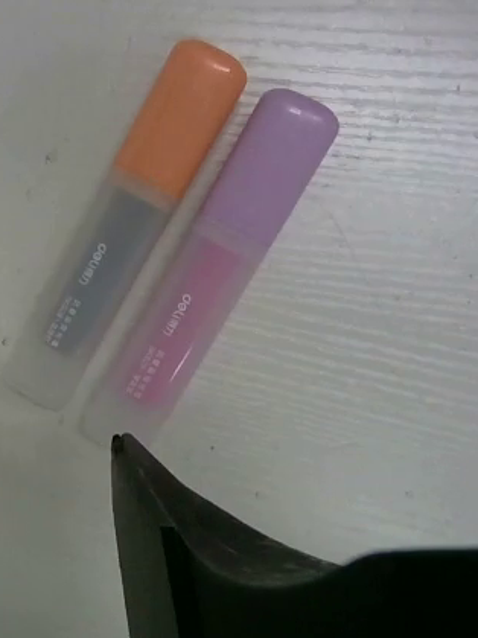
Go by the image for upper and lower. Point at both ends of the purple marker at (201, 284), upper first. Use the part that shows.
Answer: (310, 98) and (106, 445)
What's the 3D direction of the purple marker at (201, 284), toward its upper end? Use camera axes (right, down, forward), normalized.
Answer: [0.51, -0.86, -0.09]
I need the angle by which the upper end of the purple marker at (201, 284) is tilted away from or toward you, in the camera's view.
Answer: 5° toward
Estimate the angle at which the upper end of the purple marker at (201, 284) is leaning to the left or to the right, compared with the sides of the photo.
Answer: 30° right
